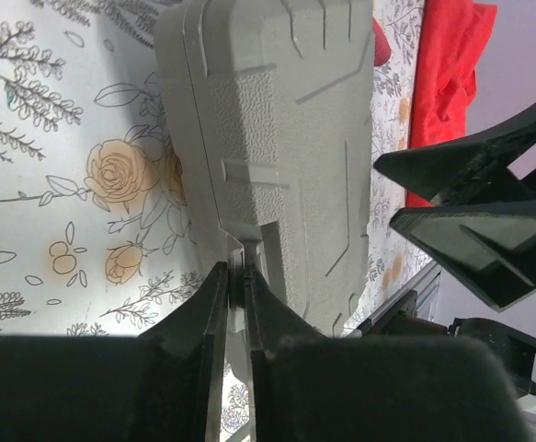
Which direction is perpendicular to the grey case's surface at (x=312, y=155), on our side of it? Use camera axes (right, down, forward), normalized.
(0.84, 0.18, -0.51)
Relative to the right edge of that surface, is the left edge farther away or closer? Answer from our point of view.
Closer.
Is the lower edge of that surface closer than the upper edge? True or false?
False.
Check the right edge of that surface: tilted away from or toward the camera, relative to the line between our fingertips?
Away.
